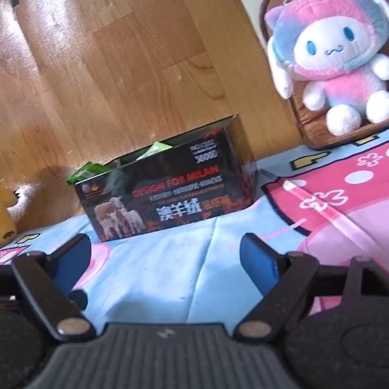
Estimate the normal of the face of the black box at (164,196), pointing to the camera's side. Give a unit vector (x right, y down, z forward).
x=-0.25, y=0.37, z=-0.90

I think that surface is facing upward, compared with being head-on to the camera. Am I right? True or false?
False.

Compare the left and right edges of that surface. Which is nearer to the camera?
Right.

